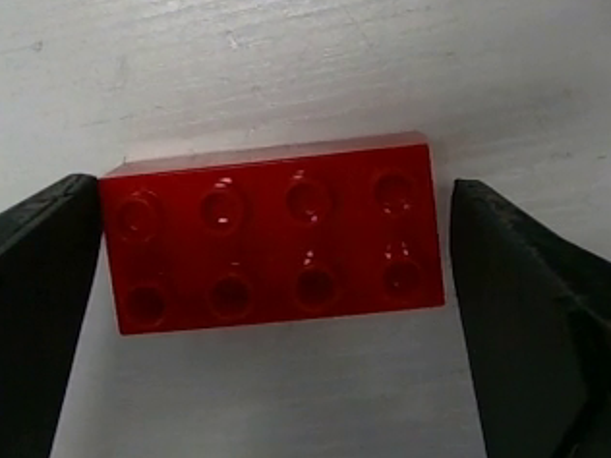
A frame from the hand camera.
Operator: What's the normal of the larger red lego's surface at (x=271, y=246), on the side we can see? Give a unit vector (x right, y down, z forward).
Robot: (-0.05, 0.25, -0.97)
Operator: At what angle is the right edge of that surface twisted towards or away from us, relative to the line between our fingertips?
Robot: 3 deg towards us
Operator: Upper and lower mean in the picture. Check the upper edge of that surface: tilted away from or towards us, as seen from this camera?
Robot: Towards us
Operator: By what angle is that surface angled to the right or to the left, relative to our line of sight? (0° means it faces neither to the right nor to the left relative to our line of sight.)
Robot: 6 deg to the left
